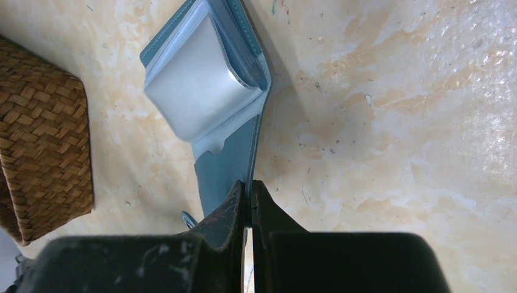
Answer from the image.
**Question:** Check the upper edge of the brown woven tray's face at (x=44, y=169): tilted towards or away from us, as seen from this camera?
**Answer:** Towards us.

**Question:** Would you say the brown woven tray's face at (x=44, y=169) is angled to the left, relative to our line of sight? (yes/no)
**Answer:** No.

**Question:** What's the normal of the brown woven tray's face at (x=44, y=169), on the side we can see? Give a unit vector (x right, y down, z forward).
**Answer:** [0.85, 0.44, -0.30]

